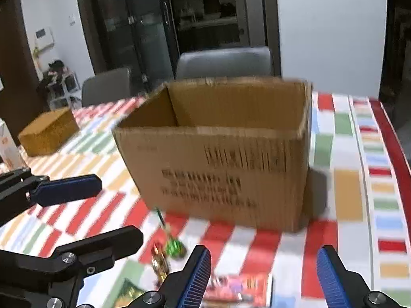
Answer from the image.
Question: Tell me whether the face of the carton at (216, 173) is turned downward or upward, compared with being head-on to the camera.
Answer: downward

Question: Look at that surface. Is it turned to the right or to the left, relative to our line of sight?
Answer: to the left

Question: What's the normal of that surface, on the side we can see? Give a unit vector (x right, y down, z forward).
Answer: (-0.40, 0.61, -0.69)

